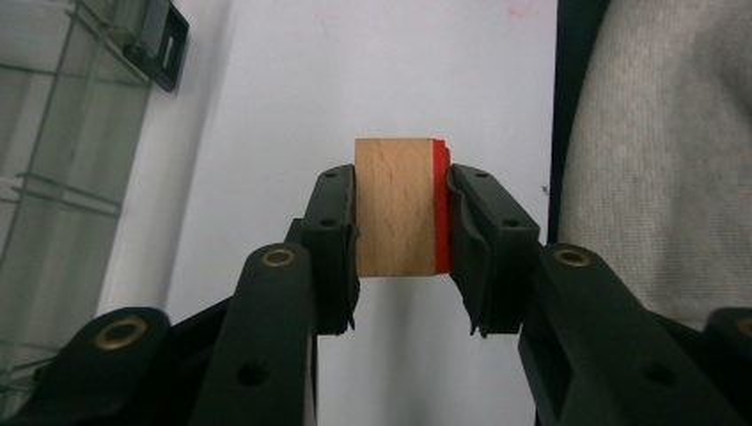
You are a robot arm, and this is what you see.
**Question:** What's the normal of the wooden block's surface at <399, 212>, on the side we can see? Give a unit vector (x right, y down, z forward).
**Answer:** (0.01, -0.06, -1.00)

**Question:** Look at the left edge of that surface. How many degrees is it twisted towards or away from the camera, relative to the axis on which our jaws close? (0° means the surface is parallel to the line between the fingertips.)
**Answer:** 1 degree towards

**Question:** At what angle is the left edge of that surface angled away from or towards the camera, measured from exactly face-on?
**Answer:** 4 degrees towards

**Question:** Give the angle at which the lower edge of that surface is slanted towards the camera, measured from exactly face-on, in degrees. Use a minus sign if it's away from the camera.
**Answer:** 4

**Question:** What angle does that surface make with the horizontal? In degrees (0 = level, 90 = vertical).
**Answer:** 7 degrees

